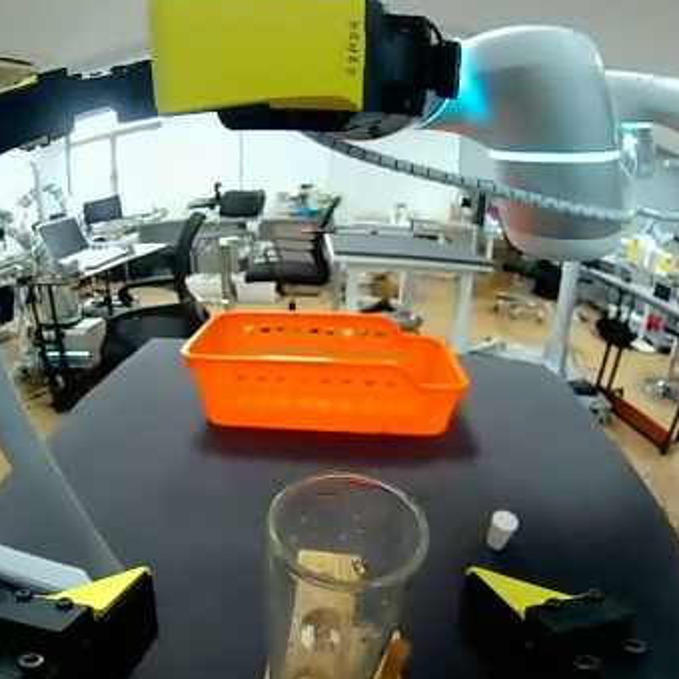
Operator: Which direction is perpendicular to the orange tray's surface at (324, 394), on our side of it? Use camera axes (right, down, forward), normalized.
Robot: [-0.03, 0.51, -0.86]
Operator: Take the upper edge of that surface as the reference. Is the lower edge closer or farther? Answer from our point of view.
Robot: Farther
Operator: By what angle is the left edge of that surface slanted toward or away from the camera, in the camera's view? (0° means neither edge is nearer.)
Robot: Away by 4°
